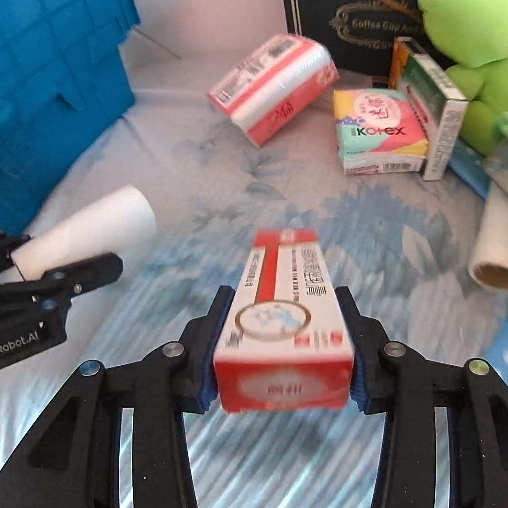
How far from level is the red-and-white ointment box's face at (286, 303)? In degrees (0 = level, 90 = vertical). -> 35°.
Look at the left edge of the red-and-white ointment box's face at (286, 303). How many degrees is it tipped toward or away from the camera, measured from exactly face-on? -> Away by 3°.
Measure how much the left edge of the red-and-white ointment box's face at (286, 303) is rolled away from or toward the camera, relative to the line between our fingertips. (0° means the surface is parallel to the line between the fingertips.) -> Away by 2°.
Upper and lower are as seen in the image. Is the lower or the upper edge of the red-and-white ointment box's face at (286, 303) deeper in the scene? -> Upper.
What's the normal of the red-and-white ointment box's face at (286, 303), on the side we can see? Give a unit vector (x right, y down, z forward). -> (-0.07, -0.90, -0.44)
